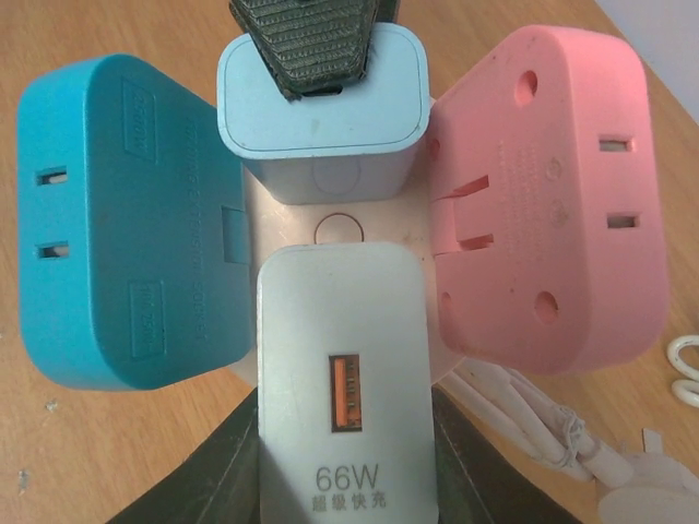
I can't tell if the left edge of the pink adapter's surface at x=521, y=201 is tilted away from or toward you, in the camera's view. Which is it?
away from me
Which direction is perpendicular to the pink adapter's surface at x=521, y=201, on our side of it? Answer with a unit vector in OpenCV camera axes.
[-0.97, 0.03, -0.24]
